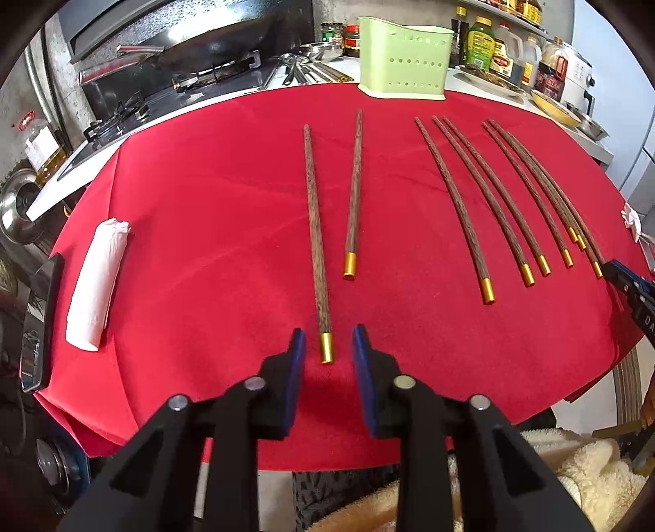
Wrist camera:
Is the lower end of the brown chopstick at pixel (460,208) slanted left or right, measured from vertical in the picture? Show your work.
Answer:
Ends: lower (490,304); upper (415,117)
Result: right
